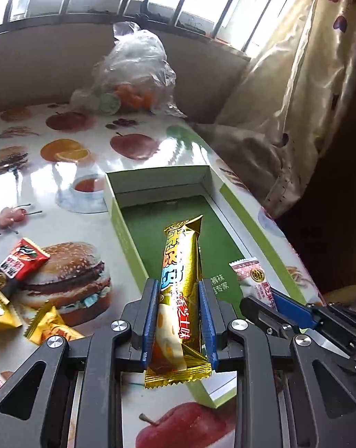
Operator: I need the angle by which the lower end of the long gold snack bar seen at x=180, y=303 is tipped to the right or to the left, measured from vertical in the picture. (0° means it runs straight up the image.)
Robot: 2 degrees to the left.
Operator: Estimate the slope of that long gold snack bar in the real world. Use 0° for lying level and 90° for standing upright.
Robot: 8 degrees.
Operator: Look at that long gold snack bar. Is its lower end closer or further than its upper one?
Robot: Closer.
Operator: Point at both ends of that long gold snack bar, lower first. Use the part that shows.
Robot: x=177, y=390 and x=182, y=214
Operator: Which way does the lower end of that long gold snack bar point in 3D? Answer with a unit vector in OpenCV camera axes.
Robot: (-0.03, 0.67, -0.74)
